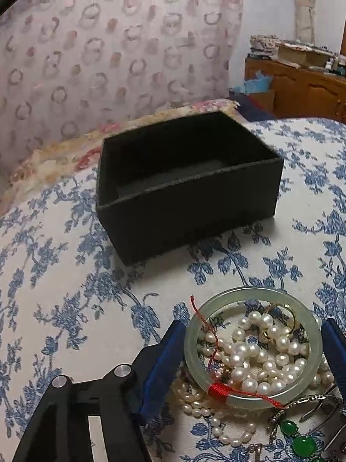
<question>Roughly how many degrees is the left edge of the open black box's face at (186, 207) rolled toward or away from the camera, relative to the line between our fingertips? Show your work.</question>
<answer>Normal (right, down, forward): x=0.25, y=0.67, z=-0.70
Line between the fingertips: x=0.95, y=-0.01, z=-0.32
Result: toward by 27°</answer>
